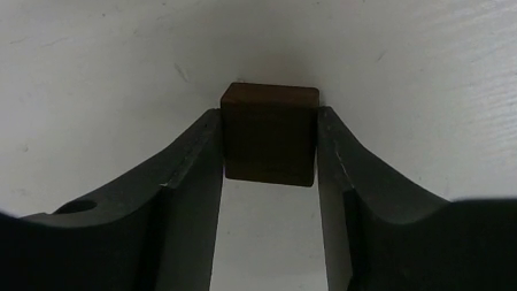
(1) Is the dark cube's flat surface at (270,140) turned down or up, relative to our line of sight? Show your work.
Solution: Normal (right, down, forward): x=-0.16, y=0.53, z=-0.83
Result: Down.
